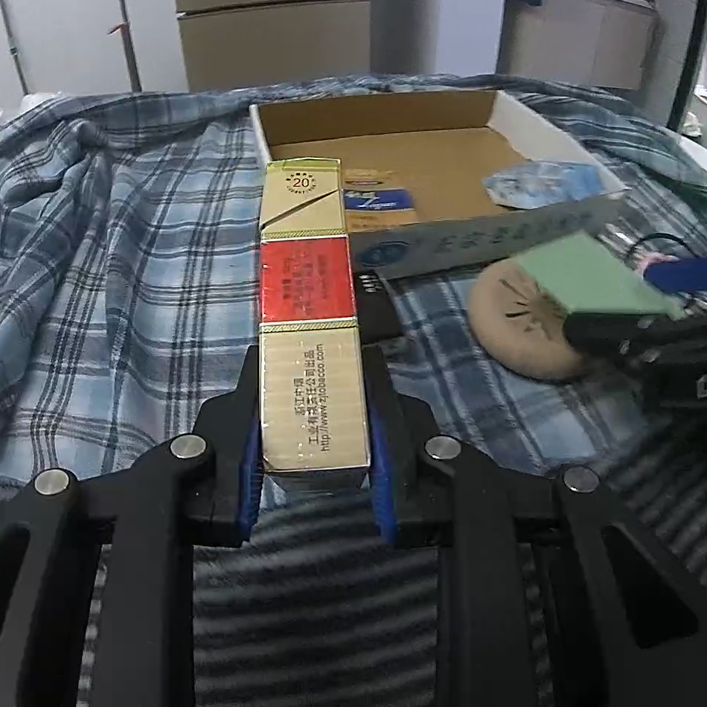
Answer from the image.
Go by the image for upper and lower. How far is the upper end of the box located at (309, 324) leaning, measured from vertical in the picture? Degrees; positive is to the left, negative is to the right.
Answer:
1
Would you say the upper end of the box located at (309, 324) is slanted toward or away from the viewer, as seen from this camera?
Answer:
away
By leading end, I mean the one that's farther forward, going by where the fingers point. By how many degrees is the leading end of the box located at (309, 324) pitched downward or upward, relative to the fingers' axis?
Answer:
38° up
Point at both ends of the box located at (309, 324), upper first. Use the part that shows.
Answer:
(306, 158) and (313, 489)
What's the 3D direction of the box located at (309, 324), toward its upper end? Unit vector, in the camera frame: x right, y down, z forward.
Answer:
[-0.07, -0.92, 0.39]
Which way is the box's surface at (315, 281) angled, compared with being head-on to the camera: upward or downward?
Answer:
up
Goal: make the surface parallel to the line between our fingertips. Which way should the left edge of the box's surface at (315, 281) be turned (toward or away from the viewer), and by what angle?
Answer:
turn it 1° toward the viewer
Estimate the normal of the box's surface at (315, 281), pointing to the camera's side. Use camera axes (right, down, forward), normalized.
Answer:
[0.06, -0.38, -0.92]
